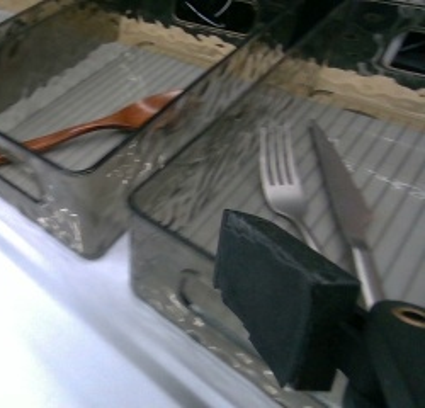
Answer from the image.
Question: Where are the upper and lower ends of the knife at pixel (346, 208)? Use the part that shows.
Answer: (316, 120) and (380, 306)

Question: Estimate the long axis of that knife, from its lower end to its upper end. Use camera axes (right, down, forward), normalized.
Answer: [-0.02, -0.73, 0.68]

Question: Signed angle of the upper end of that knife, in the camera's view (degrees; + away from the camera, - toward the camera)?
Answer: 42

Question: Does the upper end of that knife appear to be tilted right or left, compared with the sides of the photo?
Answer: Left

